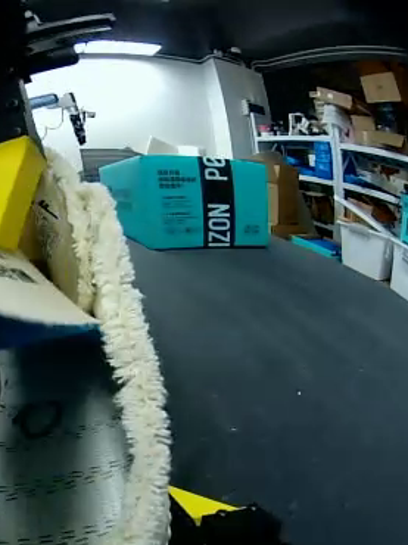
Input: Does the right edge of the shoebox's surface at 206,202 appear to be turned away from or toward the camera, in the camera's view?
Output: away
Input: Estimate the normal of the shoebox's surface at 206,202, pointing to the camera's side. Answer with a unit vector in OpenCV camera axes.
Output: [0.46, 0.28, -0.84]
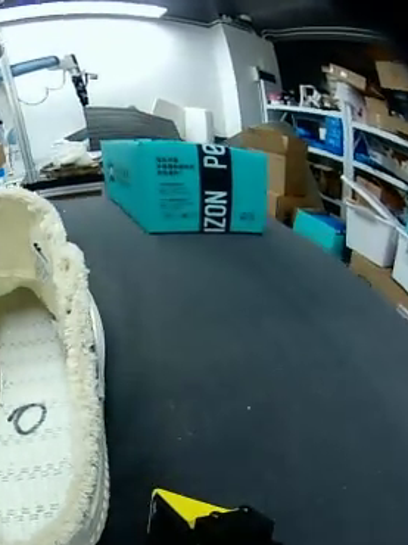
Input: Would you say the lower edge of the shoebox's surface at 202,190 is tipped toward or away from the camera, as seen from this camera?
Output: away
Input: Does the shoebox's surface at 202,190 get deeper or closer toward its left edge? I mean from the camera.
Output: closer
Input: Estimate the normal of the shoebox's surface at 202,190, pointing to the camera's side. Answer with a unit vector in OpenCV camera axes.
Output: [0.41, 0.42, -0.81]
